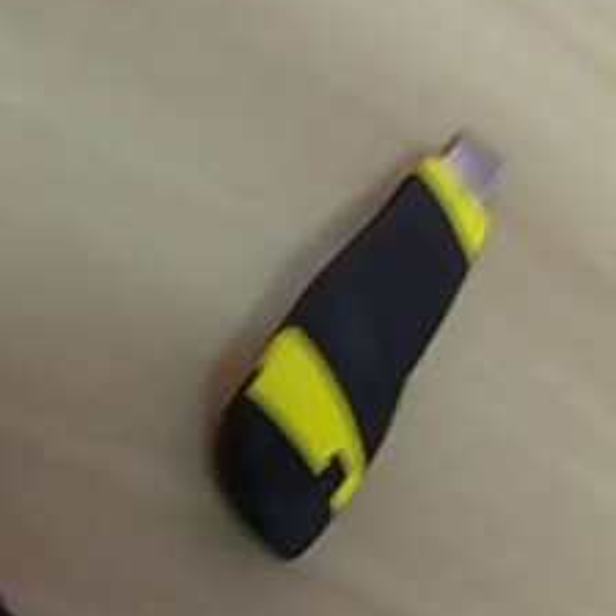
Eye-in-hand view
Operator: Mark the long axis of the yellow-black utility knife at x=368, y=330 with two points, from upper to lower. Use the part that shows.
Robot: x=477, y=140 and x=239, y=518
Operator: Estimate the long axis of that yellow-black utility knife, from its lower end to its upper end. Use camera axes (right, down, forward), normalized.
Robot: x=0.47, y=-0.59, z=0.65
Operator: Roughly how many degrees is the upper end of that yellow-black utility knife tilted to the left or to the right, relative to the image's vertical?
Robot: 32 degrees to the right
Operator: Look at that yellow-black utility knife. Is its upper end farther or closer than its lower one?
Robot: Farther
